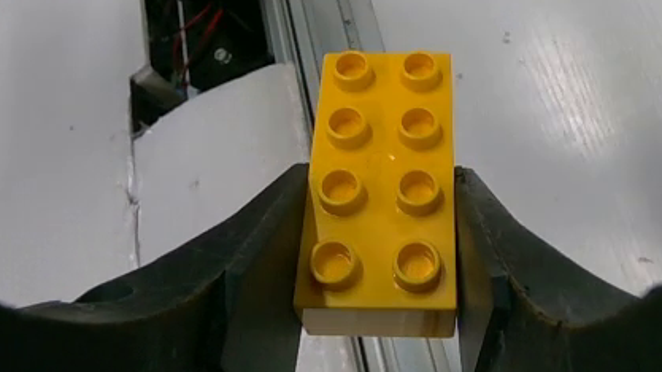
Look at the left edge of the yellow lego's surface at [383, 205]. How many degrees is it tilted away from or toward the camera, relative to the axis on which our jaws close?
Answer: Away by 2°
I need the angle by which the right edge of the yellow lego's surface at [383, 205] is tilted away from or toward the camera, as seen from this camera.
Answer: Toward by 4°
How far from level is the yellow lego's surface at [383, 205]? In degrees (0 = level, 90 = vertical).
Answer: 21°
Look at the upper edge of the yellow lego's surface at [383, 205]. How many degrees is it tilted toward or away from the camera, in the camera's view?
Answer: Away by 28°
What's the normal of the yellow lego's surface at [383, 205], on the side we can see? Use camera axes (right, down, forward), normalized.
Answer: (-0.13, -0.50, -0.86)
